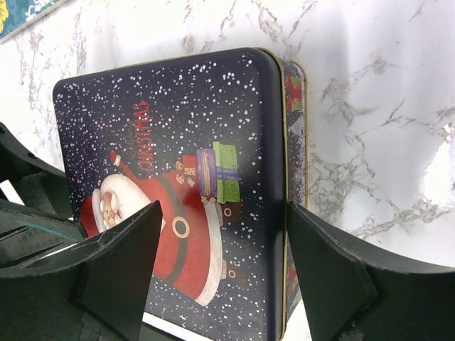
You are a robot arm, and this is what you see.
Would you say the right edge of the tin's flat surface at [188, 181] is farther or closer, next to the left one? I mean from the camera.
closer
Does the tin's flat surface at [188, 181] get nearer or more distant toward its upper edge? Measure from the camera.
nearer
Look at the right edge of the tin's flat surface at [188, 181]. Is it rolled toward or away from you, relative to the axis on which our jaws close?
toward me
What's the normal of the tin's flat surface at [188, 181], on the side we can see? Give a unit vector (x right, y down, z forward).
x=-0.49, y=0.20, z=-0.85
